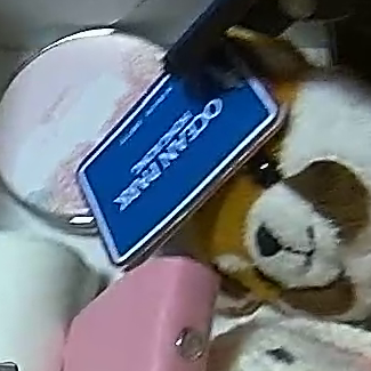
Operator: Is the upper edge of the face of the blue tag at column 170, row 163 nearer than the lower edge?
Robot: no
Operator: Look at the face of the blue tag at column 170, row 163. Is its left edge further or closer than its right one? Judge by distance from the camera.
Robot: further
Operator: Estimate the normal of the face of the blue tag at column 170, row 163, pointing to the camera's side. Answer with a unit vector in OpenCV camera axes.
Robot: (-0.65, -0.27, -0.71)
